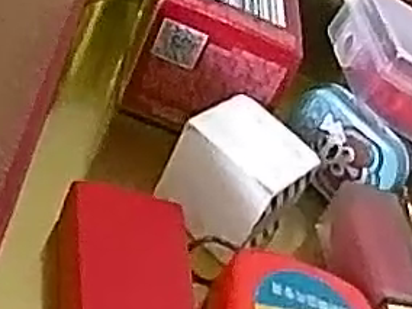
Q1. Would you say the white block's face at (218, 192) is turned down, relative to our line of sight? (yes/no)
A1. yes

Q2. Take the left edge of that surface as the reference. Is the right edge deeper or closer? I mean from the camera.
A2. closer

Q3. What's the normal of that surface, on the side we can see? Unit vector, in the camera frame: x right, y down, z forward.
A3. x=-0.49, y=0.30, z=-0.81

